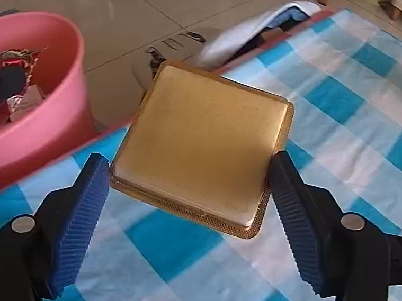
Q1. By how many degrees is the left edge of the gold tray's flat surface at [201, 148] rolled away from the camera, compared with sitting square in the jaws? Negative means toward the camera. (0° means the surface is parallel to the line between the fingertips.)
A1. 0

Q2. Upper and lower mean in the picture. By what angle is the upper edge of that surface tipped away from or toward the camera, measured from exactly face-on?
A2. 17 degrees away

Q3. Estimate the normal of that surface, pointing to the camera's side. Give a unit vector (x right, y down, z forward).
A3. x=0.04, y=-0.29, z=-0.96

